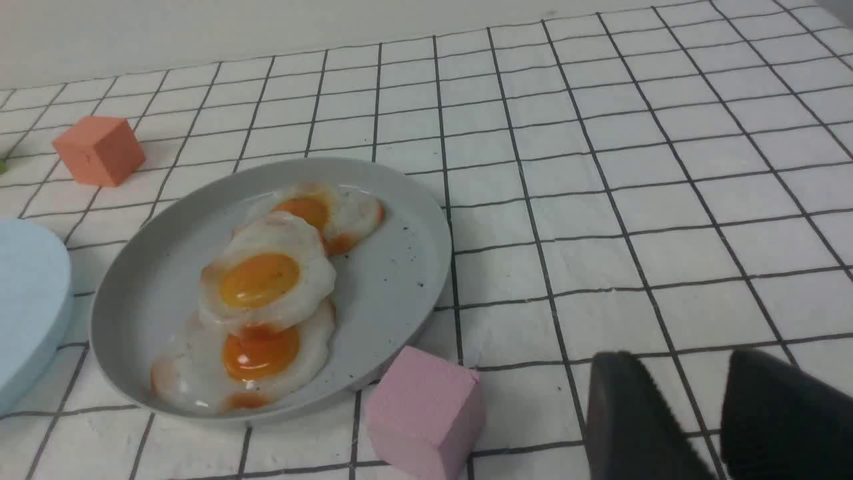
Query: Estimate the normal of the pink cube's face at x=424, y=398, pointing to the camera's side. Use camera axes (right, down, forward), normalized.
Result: [-0.17, -0.70, -0.69]
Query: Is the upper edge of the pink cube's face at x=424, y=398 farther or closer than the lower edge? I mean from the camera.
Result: farther
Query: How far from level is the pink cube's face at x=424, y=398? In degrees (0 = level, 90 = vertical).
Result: 4°
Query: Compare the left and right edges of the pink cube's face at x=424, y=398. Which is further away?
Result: left
